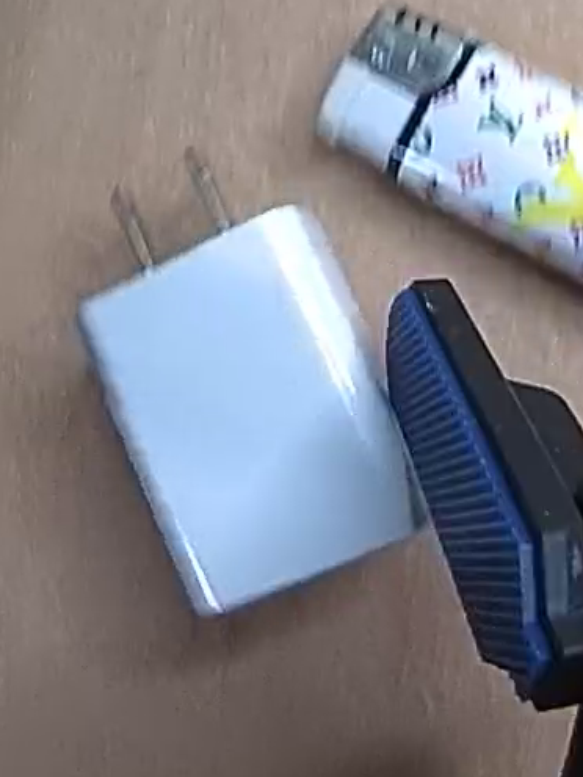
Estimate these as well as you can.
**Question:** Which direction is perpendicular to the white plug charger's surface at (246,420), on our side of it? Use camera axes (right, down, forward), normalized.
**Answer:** x=-0.16, y=0.03, z=-0.99

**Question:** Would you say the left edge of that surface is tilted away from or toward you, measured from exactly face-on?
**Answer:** away from me

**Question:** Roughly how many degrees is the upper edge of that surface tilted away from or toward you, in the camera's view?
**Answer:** toward me by 3 deg

